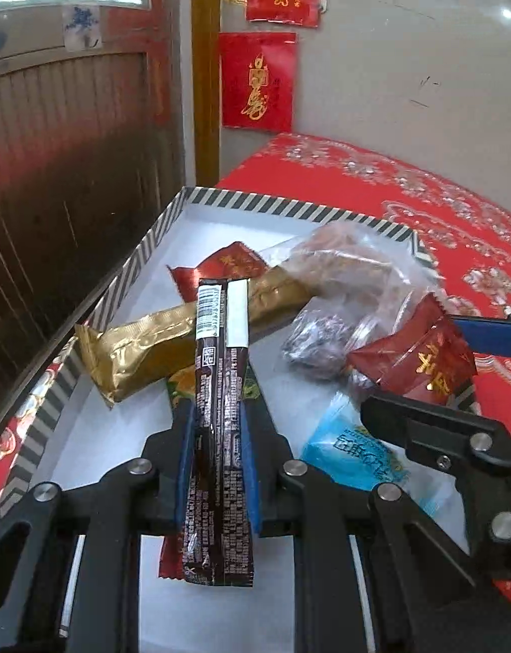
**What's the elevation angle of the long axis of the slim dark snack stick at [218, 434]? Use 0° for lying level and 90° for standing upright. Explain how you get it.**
Ends: upper [219, 279]; lower [217, 586]
Axis, lower to upper (right, down, forward): [-0.06, -0.85, 0.53]
Up: [0.11, -0.66, -0.75]
Result: 9 degrees

